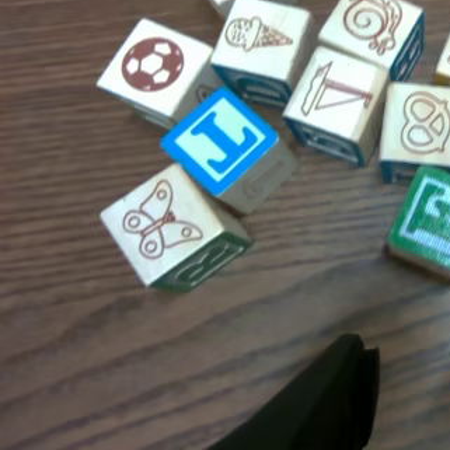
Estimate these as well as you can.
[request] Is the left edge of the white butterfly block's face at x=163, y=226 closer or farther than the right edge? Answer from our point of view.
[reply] farther
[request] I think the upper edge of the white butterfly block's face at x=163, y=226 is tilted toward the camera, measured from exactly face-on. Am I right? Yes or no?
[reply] no
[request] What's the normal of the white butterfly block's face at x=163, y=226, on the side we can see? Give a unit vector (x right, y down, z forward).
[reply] x=-0.39, y=-0.17, z=-0.90
